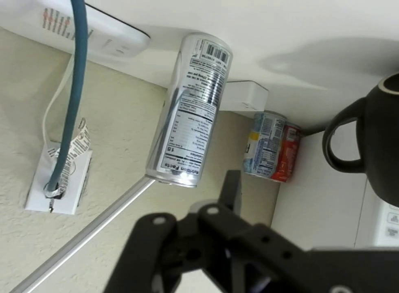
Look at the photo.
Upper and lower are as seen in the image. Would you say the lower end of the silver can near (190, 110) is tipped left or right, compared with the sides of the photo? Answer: left
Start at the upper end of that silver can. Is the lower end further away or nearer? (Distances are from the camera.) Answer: nearer
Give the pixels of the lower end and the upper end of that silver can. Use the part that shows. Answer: (171, 184) and (210, 35)
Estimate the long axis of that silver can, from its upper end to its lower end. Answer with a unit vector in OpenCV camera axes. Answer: x=-0.24, y=0.97, z=-0.09
